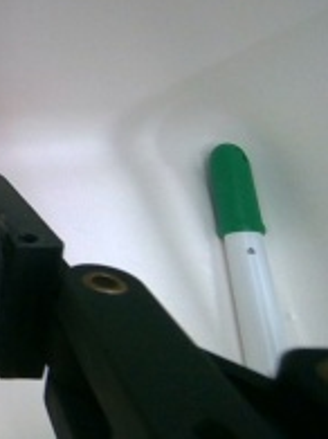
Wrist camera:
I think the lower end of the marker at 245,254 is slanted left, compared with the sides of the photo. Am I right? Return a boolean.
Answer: False
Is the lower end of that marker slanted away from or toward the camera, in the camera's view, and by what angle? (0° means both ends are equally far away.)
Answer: Toward by 6 degrees.
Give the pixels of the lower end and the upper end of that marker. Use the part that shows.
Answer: 268,374 and 224,144
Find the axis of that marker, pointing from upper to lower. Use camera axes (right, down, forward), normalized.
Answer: [0.09, 0.98, -0.17]
